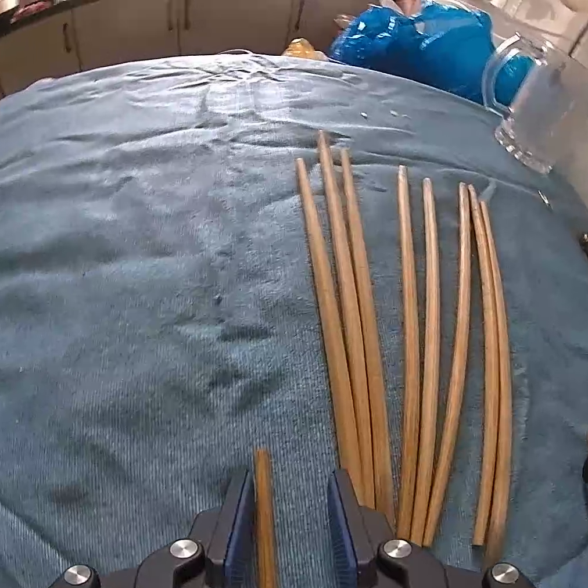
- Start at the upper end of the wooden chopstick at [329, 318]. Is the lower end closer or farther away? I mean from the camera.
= closer
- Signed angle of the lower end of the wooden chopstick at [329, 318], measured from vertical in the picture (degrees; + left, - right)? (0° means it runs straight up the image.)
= -9
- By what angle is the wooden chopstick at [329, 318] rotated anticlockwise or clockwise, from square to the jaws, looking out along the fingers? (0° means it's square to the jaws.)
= 7° anticlockwise
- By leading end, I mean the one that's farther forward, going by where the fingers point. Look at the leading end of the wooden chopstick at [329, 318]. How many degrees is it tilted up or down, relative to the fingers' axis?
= 56° up
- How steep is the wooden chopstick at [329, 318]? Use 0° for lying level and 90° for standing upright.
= 1°
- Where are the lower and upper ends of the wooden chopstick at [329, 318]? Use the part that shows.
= [352, 481] and [299, 158]
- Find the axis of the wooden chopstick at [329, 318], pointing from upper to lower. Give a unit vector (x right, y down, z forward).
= x=0.09, y=0.83, z=-0.56
